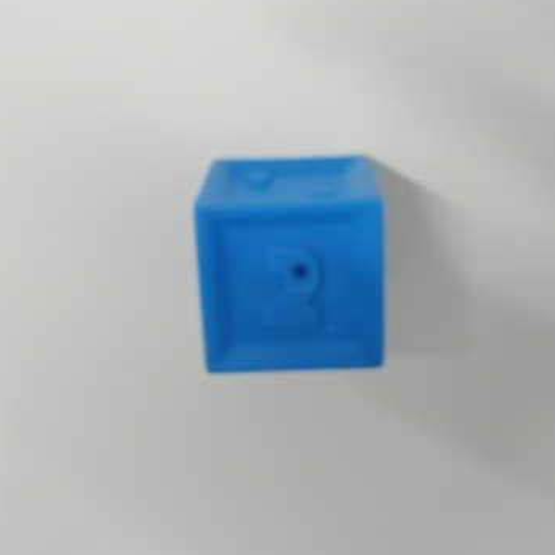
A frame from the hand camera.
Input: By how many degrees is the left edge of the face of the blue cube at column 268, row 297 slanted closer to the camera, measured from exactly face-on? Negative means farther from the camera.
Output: -3
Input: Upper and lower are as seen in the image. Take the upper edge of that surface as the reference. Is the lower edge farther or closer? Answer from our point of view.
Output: Farther
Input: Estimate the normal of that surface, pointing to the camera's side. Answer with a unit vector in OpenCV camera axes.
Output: (-0.04, 0.31, -0.95)
